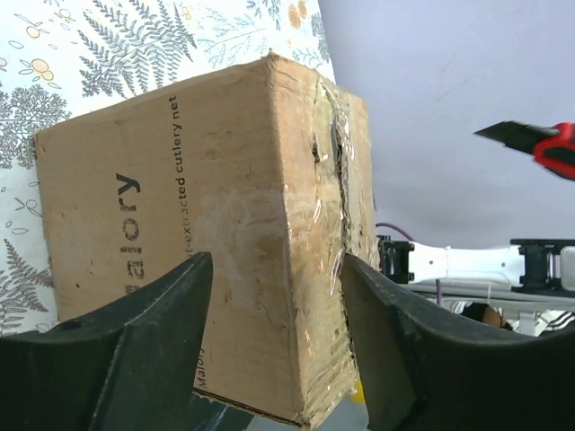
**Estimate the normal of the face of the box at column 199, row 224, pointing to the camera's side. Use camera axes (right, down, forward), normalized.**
[-0.55, 0.12, -0.83]

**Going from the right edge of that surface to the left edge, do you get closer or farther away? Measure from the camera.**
Farther away.

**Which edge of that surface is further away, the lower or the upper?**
The lower edge.

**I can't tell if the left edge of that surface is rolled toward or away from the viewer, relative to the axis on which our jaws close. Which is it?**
Away.

